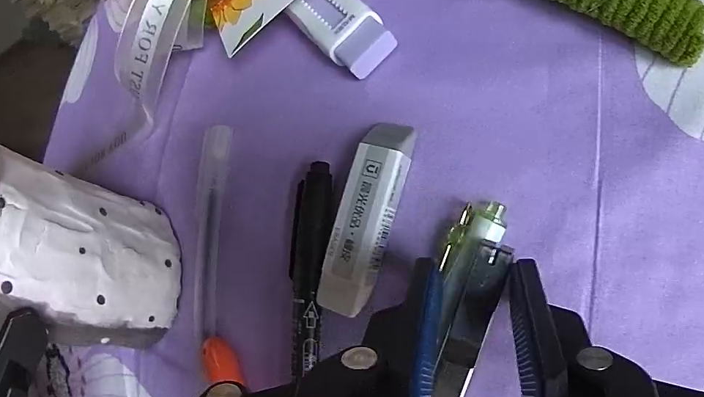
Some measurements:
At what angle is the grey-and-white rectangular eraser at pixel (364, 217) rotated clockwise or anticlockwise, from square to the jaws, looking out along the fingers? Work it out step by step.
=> Ends: upper (397, 122); lower (335, 313)
Axis, lower to upper (right, down, forward): x=0.32, y=-0.95, z=0.04
Fingers: x=0.25, y=-0.34, z=0.90
Result: 19 degrees clockwise
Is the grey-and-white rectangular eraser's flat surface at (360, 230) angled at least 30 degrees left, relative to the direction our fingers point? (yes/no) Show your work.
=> Normal (right, down, forward): x=-0.47, y=-0.18, z=-0.86
Fingers: x=0.25, y=-0.34, z=0.90
Result: No
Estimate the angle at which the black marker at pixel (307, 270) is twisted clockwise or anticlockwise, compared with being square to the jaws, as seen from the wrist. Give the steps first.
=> Ends: upper (316, 160); lower (305, 379)
Axis, lower to upper (right, down, forward): x=0.08, y=-0.98, z=0.19
Fingers: x=0.25, y=-0.34, z=0.90
Result: 1 degree clockwise
